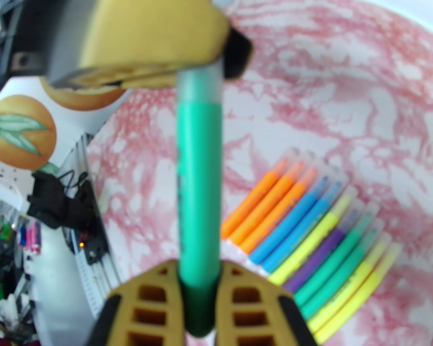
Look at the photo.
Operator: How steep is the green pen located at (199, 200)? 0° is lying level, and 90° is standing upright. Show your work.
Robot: Ends: upper (200, 59); lower (199, 337)
Axis, lower to upper (right, down, forward): (0.02, -0.99, -0.17)
Up: (-0.47, -0.37, -0.80)
Result: 30 degrees
